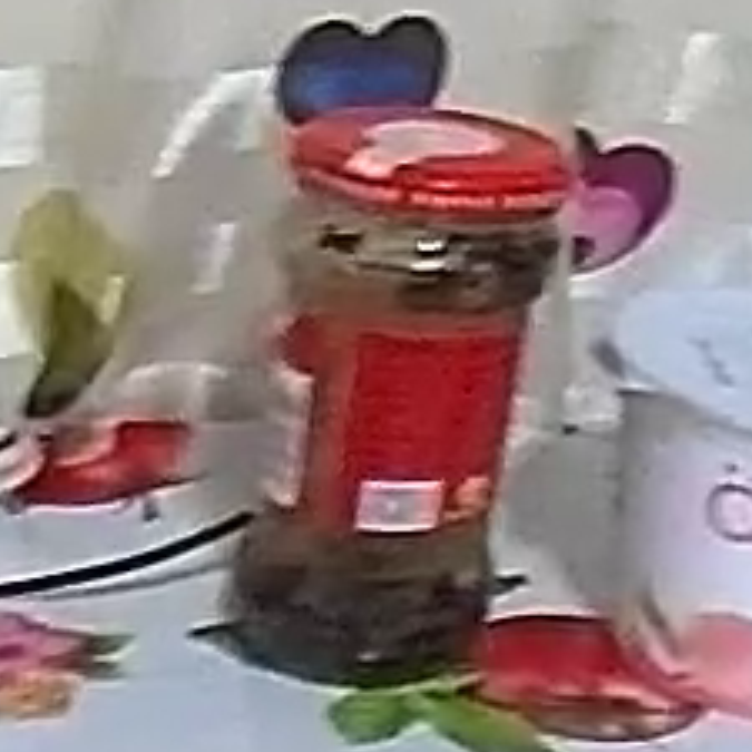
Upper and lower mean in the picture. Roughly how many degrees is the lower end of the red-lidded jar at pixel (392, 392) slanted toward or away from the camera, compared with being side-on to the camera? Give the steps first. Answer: Ends: lower (359, 682); upper (433, 106)
Axis, upper to lower (right, down, forward): (-0.08, 0.92, 0.37)
Result: away by 23 degrees
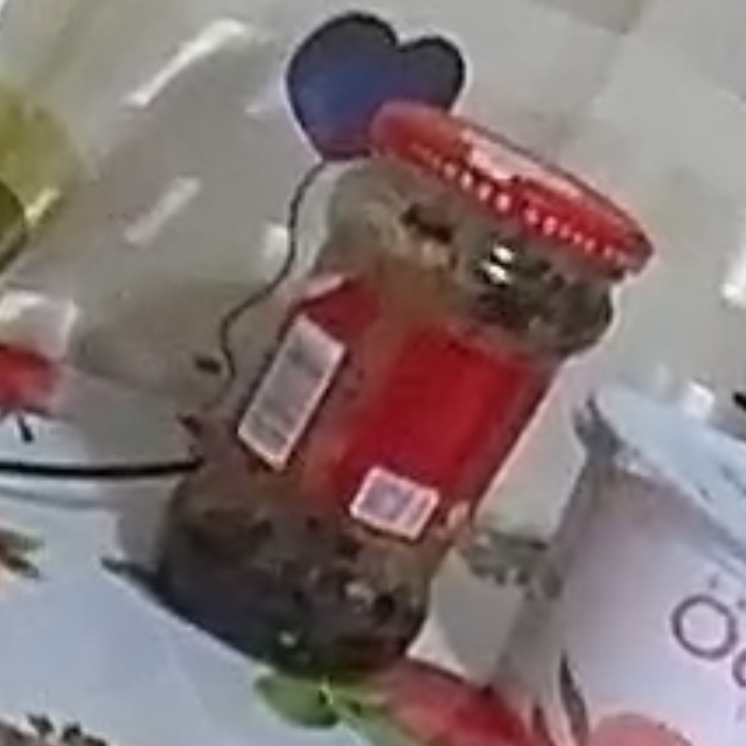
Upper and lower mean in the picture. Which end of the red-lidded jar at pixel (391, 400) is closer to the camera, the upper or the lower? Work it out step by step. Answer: Ends: upper (536, 155); lower (248, 651)
Axis, lower to upper (right, down, forward): (0.47, -0.85, -0.23)
Result: upper
